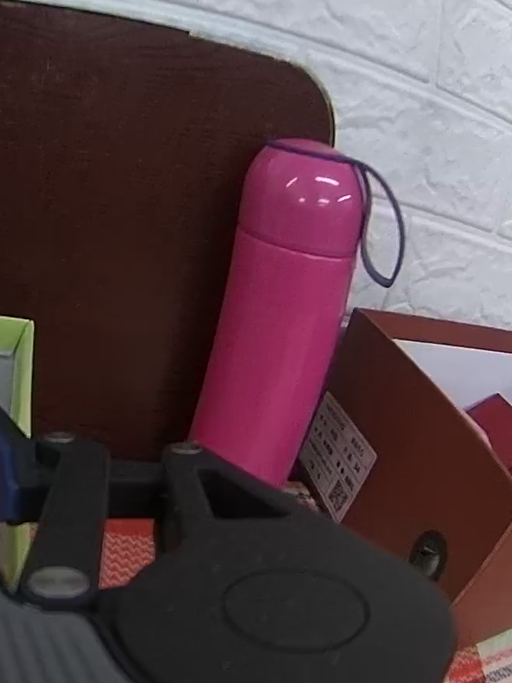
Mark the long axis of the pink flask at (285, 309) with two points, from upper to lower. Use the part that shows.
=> (316, 142) and (233, 471)
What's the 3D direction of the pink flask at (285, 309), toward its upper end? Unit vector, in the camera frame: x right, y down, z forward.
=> [0.25, -0.91, -0.33]
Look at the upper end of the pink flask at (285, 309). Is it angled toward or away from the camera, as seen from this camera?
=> toward
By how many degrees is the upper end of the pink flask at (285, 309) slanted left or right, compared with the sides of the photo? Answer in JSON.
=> {"direction": "right", "degrees": 14}
